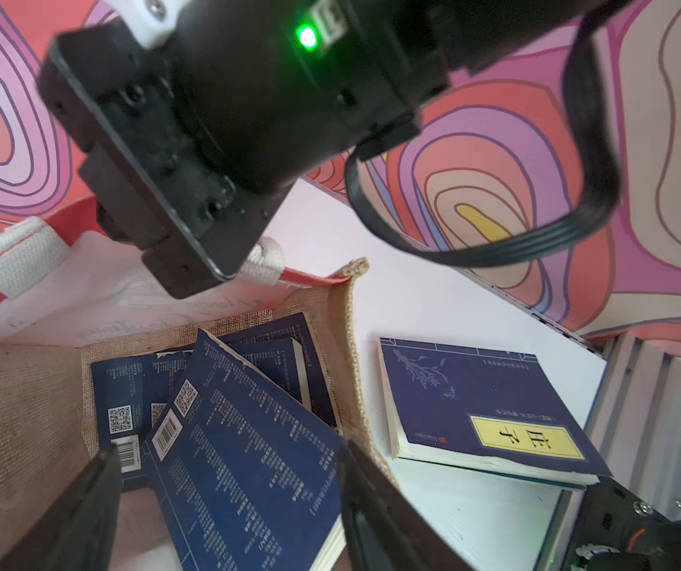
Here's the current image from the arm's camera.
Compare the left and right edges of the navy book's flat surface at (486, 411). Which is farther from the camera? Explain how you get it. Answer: Normal (right, down, forward): [0.23, -0.73, -0.64]
Result: the right edge
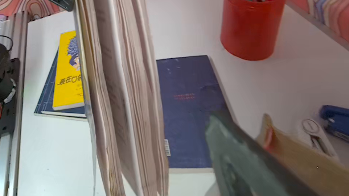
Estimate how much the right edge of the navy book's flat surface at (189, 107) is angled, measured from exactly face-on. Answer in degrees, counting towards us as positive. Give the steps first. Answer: Normal (right, down, forward): [0.02, -0.53, -0.85]
Result: -4
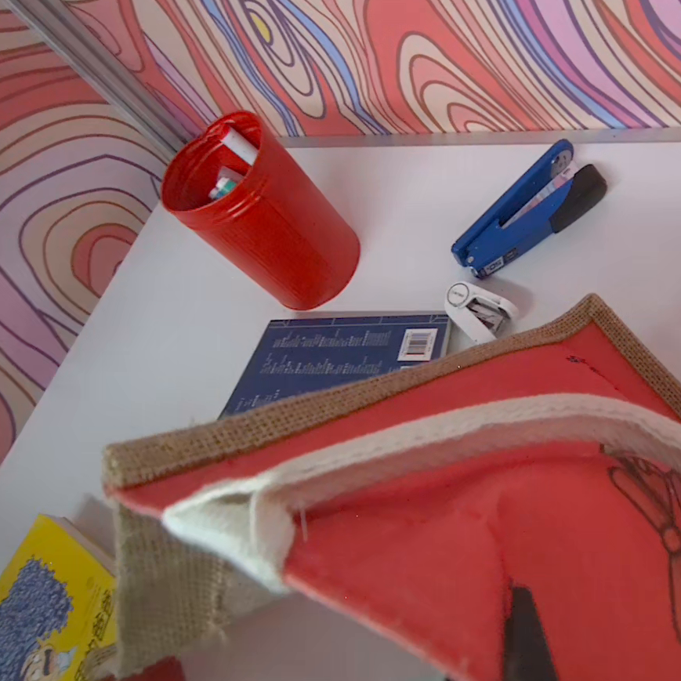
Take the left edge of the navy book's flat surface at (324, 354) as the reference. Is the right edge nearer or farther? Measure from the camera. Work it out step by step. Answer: Normal (right, down, forward): [-0.39, -0.62, -0.68]
Result: nearer
